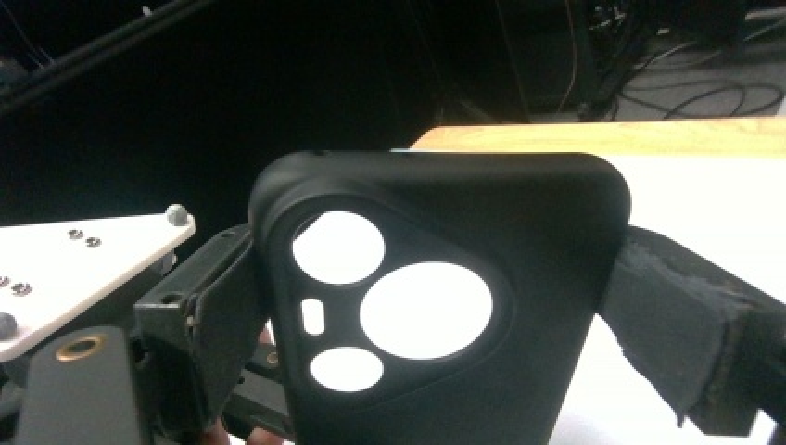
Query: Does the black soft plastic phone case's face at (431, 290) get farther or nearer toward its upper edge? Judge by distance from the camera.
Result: nearer
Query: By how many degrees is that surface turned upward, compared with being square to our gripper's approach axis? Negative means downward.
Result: -5
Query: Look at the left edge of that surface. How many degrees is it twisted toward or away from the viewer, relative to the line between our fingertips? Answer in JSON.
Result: {"direction": "toward", "degrees": 3}
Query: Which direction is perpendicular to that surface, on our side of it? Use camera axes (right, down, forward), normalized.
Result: [0.06, 0.39, -0.92]
